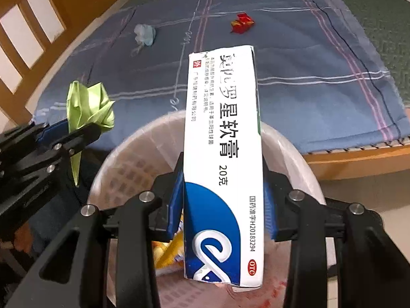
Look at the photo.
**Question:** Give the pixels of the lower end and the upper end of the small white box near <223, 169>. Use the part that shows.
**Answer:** <226, 289> and <221, 46>

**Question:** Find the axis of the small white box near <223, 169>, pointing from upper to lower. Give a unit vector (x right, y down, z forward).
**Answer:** x=0.00, y=0.99, z=-0.15

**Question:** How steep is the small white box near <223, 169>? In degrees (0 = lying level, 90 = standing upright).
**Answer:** 17 deg.

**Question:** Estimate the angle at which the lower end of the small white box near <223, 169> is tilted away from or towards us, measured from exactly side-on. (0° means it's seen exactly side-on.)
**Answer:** 7 deg towards.

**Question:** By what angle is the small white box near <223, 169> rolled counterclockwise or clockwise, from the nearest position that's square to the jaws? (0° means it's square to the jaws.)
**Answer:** 2 deg CCW.

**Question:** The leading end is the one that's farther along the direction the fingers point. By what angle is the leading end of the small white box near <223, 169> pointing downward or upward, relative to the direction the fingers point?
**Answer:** 53 deg up.

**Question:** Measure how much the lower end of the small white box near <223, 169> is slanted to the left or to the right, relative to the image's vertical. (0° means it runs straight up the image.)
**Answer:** 1 deg right.

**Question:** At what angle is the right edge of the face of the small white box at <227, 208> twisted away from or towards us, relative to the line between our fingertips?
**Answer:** 8 deg towards.

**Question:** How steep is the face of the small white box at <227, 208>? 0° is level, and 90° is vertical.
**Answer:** 18 deg.

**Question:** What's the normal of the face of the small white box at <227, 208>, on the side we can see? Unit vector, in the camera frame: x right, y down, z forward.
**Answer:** x=-0.22, y=-0.13, z=-0.97

